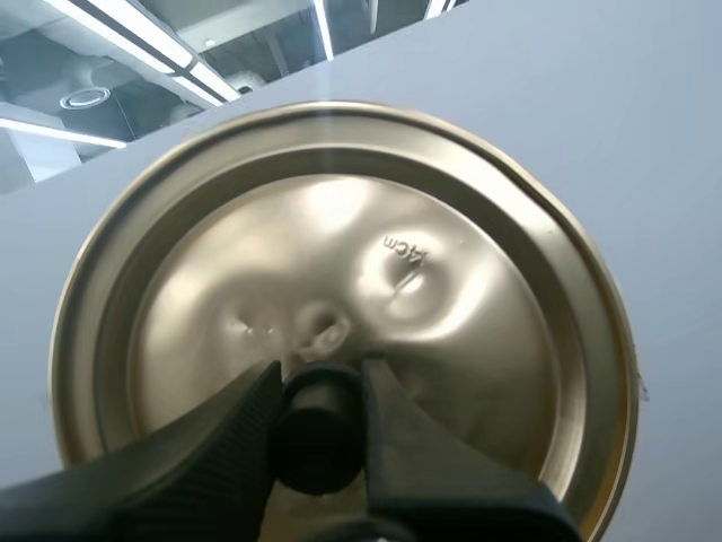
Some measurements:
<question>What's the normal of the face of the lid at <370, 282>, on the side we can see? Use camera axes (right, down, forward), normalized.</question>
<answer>[-0.09, 0.02, -1.00]</answer>
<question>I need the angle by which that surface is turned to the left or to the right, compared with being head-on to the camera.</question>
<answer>4 deg to the left</answer>
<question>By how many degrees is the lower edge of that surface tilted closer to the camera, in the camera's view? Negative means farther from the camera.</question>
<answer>-3</answer>
